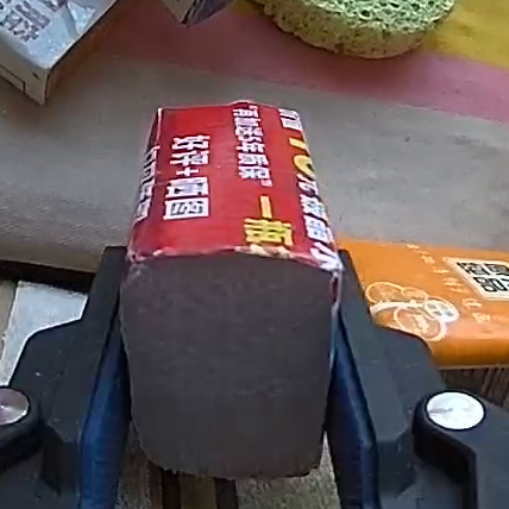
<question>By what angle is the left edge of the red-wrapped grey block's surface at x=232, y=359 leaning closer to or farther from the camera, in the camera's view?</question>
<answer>2° farther</answer>
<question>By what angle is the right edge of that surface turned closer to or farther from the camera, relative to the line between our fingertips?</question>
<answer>3° closer</answer>
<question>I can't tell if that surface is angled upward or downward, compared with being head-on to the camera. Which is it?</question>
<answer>down</answer>
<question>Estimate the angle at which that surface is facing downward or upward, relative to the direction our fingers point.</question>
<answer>1° down</answer>
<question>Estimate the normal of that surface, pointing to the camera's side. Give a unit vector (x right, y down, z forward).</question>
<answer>(0.00, 0.51, -0.86)</answer>
